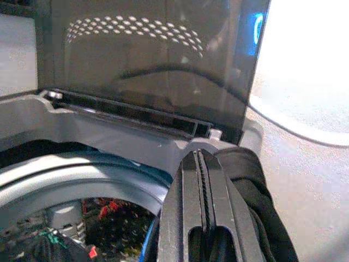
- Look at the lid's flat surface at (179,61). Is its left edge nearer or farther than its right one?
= farther
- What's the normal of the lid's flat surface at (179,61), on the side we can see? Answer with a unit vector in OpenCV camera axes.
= [-0.43, 0.23, -0.88]
